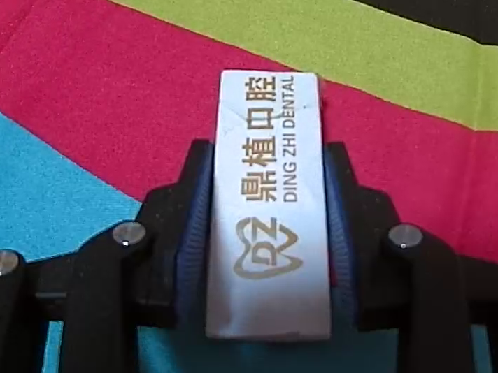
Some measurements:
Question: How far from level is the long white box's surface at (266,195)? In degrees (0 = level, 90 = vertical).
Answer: 2°.

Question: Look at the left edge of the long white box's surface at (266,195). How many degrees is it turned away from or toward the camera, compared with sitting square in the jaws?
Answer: Toward by 1°.

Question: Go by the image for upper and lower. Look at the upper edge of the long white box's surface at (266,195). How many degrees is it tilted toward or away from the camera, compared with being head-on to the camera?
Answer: Away by 18°.

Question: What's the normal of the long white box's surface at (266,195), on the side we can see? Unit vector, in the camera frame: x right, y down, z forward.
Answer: (-0.02, -0.33, -0.94)

